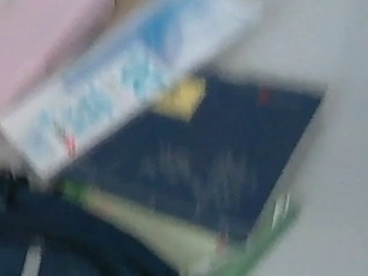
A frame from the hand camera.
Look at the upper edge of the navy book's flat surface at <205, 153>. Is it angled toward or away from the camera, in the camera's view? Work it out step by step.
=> Normal (right, down, forward): (-0.02, -0.58, -0.82)
Result: Away from the camera.
